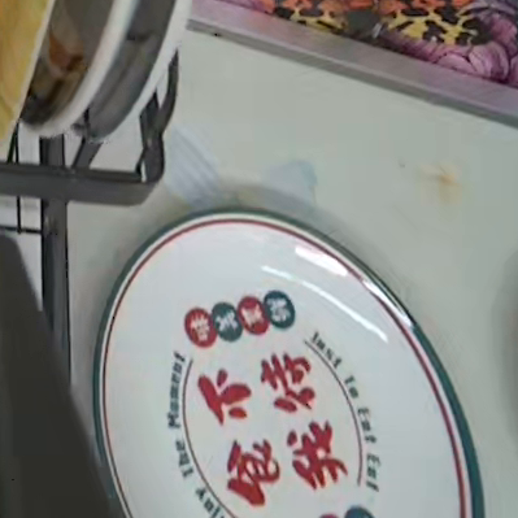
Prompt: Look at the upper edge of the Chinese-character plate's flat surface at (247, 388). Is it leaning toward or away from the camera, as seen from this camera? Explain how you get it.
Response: Normal (right, down, forward): (0.38, -0.28, -0.88)
Result: Away from the camera

